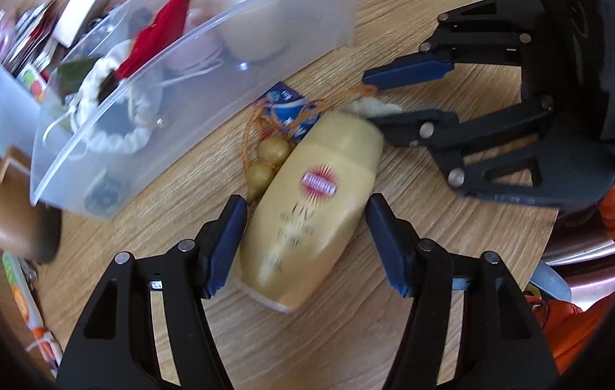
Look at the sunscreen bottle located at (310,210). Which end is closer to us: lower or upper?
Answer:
The lower end
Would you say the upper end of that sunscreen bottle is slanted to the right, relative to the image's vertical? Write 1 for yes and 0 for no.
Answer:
1
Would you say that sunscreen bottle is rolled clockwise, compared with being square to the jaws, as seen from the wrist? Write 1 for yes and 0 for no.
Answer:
1
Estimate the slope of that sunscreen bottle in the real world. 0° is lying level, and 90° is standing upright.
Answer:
0°
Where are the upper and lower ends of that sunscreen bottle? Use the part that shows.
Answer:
(354,113) and (262,303)
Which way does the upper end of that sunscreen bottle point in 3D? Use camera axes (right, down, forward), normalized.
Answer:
x=0.43, y=-0.88, z=0.19
